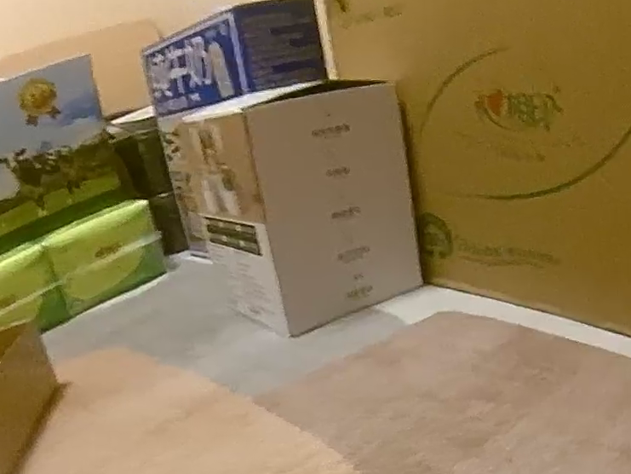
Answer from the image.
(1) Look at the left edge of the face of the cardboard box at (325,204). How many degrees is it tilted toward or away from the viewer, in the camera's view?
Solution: 31° toward
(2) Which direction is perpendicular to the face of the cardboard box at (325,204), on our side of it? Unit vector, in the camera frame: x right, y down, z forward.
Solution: x=0.50, y=0.12, z=-0.86
